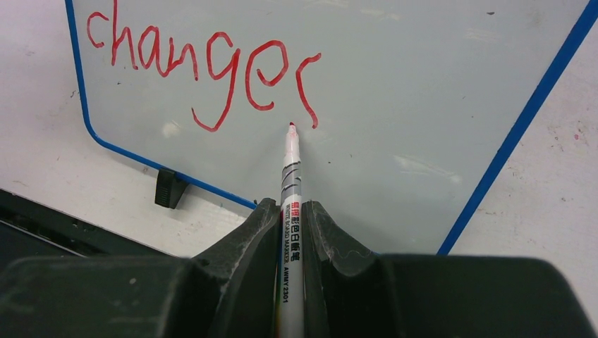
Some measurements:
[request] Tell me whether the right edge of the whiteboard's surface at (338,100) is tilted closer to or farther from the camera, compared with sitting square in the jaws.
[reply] Closer.
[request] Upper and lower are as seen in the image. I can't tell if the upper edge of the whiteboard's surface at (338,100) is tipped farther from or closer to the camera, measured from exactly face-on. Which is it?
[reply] Closer.
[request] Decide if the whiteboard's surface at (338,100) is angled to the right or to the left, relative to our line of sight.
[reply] Left.
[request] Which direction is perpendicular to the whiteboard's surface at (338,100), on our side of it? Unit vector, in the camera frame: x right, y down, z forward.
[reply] [-0.33, 0.41, -0.85]
